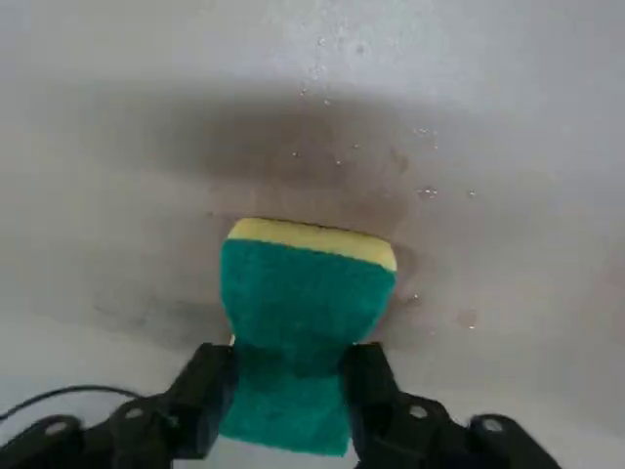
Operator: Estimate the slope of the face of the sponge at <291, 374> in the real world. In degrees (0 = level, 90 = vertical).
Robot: 1°
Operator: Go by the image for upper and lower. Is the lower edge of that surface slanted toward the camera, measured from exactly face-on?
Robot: no
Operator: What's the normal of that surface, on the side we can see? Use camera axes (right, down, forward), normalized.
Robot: x=-0.04, y=0.38, z=-0.92
